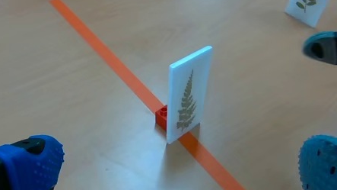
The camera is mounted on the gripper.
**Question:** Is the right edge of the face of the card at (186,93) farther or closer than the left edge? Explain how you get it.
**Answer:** Normal (right, down, forward): [0.68, 0.49, -0.55]
Result: farther

